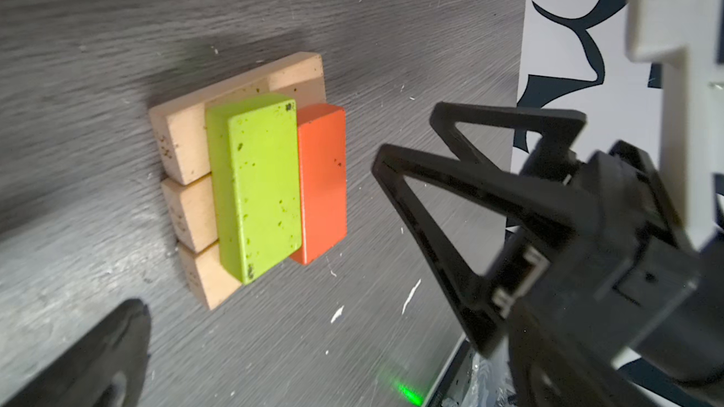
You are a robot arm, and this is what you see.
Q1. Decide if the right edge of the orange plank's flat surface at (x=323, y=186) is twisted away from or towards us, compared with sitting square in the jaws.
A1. Away.

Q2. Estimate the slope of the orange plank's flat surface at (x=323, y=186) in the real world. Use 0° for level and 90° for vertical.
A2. 0°.

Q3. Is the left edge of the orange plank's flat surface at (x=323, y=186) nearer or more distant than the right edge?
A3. Nearer.

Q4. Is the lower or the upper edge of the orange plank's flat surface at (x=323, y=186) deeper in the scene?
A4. Lower.

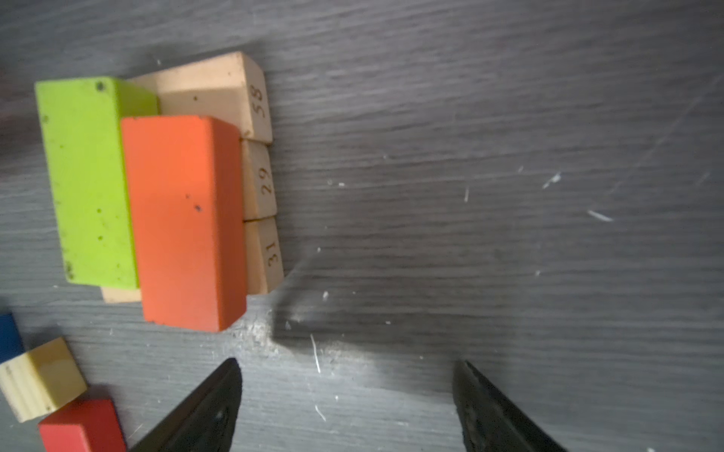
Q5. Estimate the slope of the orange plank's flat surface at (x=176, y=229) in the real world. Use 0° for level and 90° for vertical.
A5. 3°.

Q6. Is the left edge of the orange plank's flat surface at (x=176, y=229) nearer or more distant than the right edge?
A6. More distant.

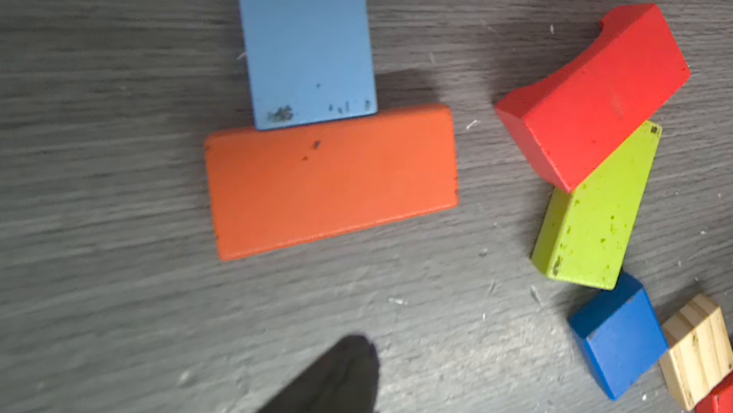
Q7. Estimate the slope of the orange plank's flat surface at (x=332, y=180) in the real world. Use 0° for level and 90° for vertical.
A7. 1°.

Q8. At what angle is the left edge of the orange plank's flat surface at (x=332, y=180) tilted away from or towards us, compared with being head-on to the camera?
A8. Towards by 2°.

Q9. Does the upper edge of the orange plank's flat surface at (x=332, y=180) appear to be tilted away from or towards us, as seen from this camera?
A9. Towards.

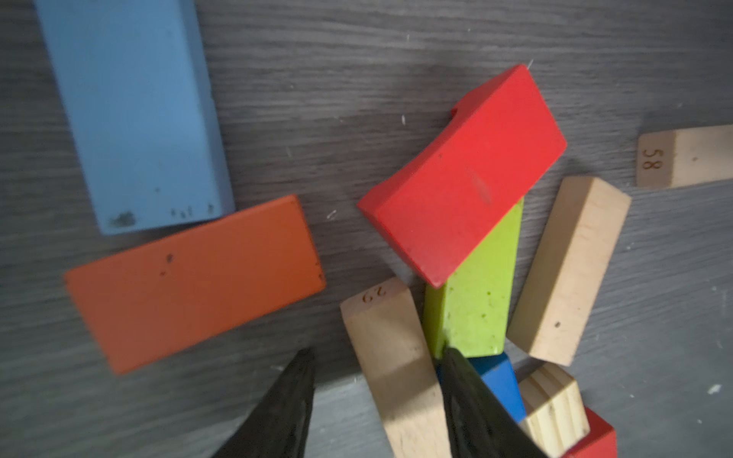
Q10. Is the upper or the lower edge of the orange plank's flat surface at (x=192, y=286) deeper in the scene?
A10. Lower.

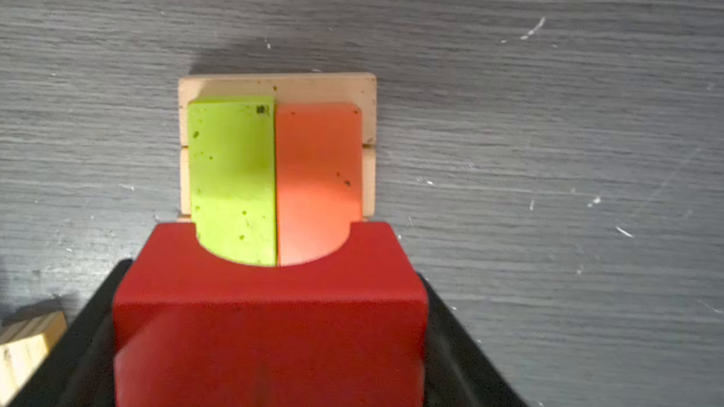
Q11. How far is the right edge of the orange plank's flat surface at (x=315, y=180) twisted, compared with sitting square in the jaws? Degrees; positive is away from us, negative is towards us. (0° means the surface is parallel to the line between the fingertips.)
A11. -2

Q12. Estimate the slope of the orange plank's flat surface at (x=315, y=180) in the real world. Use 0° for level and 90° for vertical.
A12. 1°.

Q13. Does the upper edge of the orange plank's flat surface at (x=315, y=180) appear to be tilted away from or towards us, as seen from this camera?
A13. Towards.

